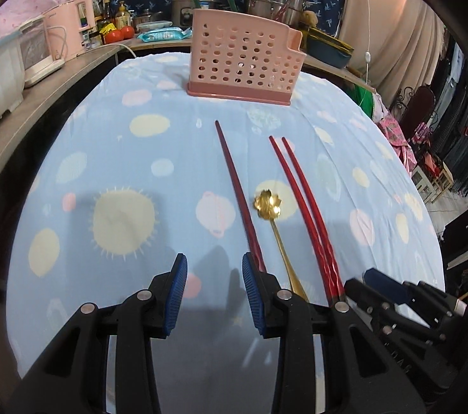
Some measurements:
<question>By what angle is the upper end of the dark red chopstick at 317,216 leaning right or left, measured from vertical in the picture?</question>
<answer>20° left</answer>
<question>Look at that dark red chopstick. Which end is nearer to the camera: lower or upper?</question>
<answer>the lower end</answer>
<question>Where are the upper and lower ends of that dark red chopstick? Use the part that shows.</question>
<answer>282,137 and 340,299</answer>
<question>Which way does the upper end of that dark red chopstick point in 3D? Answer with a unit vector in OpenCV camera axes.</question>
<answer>x=-0.15, y=-0.85, z=0.50</answer>
